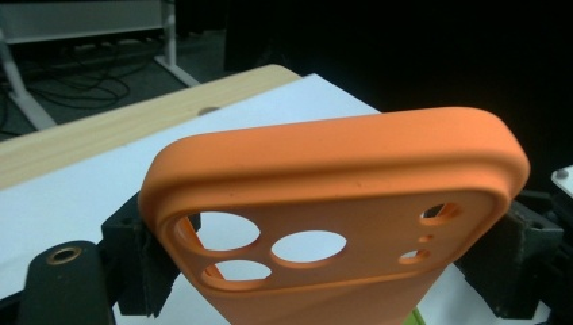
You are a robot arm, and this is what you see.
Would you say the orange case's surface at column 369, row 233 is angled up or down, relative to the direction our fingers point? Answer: down
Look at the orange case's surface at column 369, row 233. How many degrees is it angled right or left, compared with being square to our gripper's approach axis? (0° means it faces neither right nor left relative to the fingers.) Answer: 3 deg right
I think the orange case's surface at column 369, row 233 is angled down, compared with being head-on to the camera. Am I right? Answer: yep
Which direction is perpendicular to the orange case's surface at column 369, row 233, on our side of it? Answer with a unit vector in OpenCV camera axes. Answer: (0.05, 0.71, -0.70)
